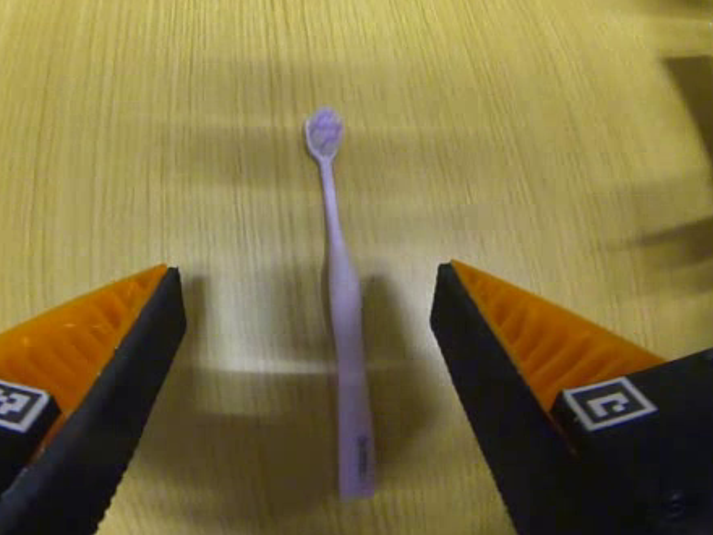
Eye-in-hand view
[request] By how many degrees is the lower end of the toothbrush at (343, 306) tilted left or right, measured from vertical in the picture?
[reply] Right by 6°.
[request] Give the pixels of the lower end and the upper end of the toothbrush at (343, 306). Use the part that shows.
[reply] (365, 499) and (320, 107)
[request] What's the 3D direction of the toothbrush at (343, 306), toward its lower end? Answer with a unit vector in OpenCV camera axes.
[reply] [0.11, 0.99, -0.07]
